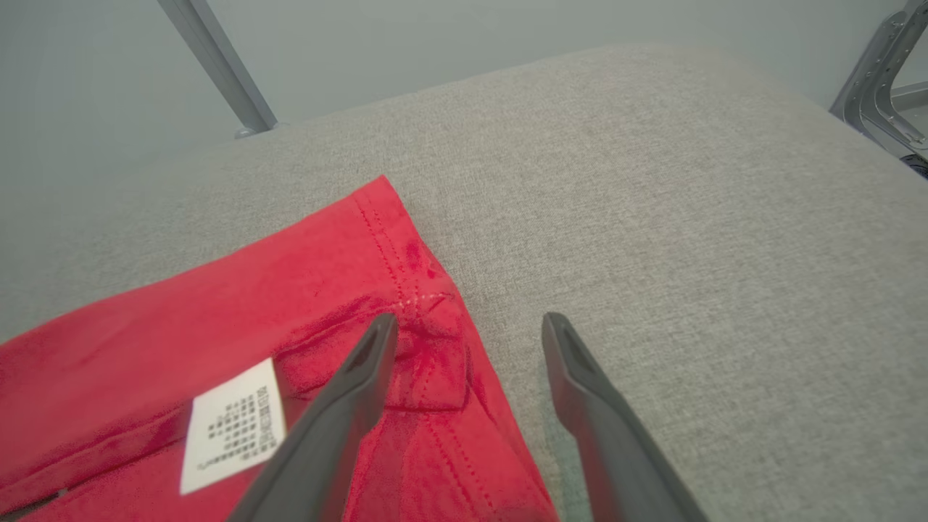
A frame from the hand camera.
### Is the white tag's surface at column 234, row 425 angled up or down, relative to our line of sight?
Up

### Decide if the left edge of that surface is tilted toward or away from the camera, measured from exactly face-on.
Away from the camera

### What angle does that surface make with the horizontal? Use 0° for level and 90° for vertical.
6°

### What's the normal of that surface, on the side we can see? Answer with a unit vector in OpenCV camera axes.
[-0.13, -0.72, -0.68]

